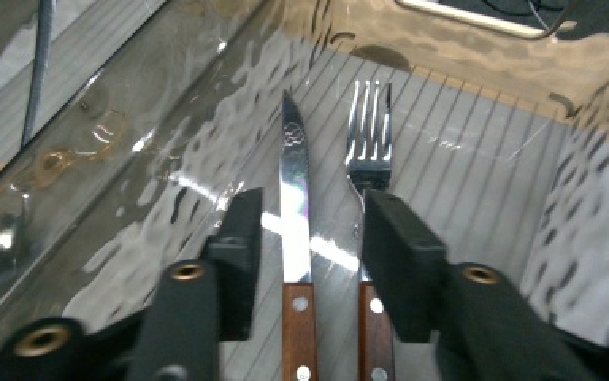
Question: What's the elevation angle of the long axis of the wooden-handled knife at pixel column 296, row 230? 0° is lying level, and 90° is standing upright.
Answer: 4°.

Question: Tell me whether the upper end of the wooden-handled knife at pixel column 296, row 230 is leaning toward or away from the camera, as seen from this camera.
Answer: Away from the camera.

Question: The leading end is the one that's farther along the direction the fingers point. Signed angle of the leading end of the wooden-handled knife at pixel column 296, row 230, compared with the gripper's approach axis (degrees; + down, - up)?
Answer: -43

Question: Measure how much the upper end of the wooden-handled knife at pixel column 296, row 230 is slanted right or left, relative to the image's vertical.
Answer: Left by 2°.

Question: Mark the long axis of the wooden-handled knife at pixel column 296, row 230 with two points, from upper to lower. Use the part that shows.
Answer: column 290, row 92 and column 301, row 380

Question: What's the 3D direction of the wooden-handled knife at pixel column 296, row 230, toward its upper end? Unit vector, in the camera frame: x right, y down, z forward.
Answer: [-0.05, -0.87, 0.49]

